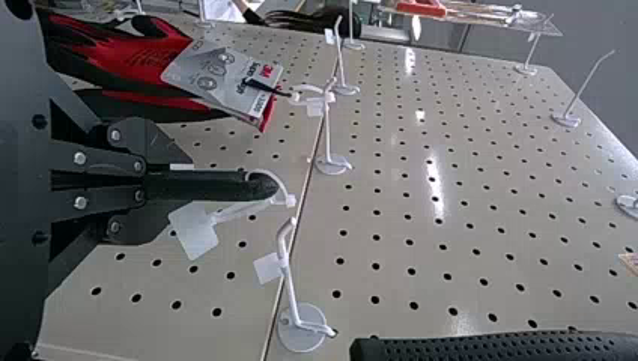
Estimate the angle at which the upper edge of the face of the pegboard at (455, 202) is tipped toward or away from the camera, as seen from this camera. 47 deg away.
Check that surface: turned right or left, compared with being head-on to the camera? Right.
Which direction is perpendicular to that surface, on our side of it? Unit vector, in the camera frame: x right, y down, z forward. [0.07, -0.73, -0.68]
